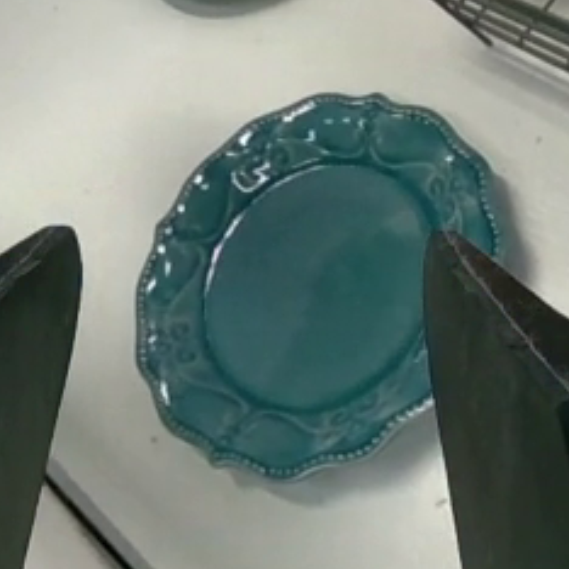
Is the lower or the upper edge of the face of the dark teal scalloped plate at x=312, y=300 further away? upper
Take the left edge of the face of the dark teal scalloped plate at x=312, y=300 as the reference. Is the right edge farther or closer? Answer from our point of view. closer
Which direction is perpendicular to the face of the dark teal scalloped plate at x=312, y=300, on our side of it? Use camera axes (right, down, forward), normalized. (-0.48, -0.33, -0.81)
